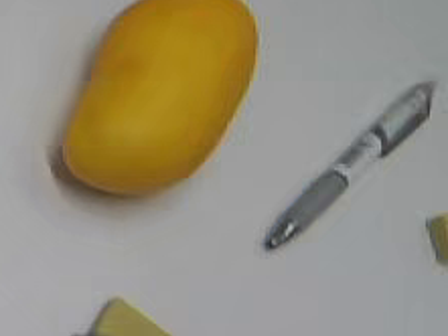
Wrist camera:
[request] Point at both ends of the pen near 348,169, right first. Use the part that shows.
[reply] 437,85 and 265,246
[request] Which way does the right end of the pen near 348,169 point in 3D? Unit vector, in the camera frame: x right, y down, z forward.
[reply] [0.55, -0.52, 0.65]
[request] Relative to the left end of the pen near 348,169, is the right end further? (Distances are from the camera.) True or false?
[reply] true
